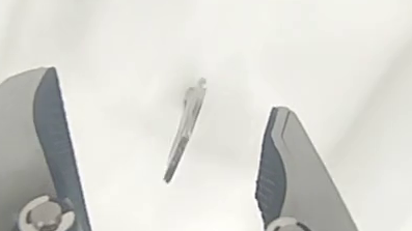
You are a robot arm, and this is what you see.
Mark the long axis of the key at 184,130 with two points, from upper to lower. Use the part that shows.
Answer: 202,77 and 166,183
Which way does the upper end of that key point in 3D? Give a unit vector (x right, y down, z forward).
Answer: [0.29, -0.82, -0.50]
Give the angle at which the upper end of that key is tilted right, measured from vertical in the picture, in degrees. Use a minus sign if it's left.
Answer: 18
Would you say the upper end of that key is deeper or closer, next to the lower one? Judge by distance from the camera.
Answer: Closer.
